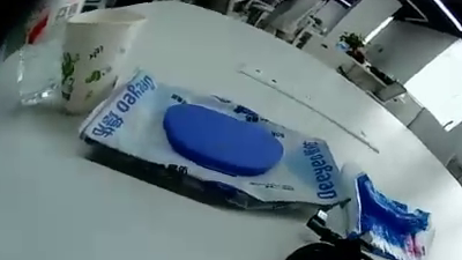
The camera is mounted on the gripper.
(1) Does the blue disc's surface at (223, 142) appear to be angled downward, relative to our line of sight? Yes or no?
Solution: No
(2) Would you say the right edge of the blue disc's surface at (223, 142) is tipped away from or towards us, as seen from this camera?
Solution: Away
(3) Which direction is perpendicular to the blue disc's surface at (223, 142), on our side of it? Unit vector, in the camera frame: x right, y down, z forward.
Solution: x=0.37, y=-0.78, z=-0.50
